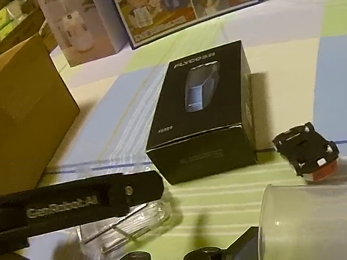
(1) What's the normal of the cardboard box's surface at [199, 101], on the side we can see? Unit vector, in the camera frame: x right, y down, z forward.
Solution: [-0.44, -0.69, -0.58]
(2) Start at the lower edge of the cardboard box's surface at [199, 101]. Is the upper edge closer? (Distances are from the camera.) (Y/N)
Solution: N
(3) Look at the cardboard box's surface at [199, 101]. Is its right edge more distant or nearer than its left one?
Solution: nearer
